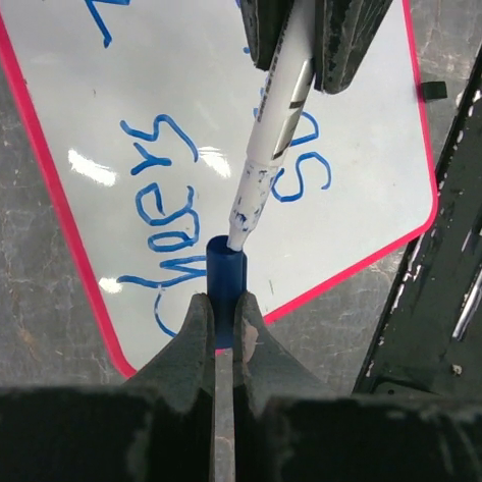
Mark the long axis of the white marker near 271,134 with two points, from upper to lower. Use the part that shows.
313,0 and 234,250
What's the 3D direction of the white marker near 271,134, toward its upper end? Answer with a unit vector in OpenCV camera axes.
(0.25, -0.76, -0.60)
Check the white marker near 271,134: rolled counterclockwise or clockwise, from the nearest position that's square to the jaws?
CW
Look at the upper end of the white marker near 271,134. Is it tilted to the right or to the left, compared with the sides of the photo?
right
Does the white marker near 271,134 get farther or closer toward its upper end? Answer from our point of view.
closer
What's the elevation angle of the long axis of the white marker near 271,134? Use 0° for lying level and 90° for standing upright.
21°
